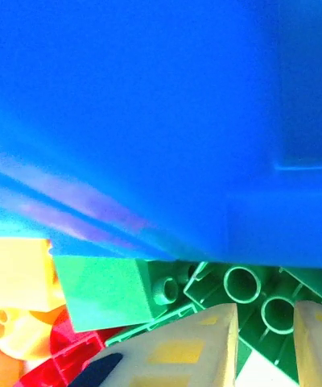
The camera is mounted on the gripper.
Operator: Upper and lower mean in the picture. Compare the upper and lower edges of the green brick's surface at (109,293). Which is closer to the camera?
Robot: upper
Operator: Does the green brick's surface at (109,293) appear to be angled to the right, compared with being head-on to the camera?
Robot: nope
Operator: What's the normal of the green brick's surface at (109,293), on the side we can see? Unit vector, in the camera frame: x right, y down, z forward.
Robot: x=-0.57, y=0.11, z=-0.81
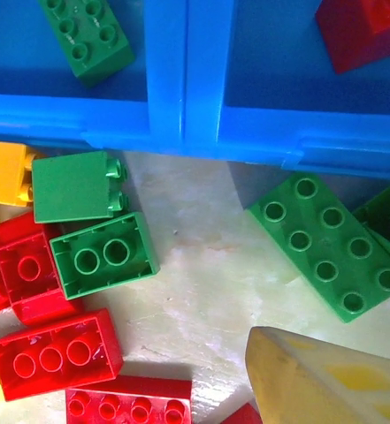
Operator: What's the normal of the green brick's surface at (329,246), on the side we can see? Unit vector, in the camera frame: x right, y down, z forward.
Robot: x=-0.02, y=-0.02, z=-1.00
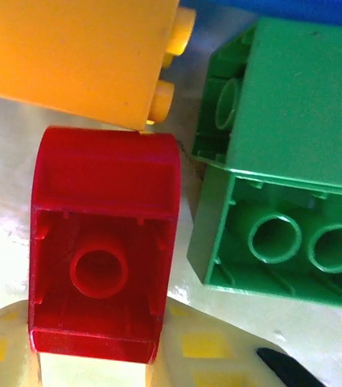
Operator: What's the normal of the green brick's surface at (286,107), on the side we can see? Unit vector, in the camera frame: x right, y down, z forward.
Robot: x=0.18, y=0.20, z=-0.96
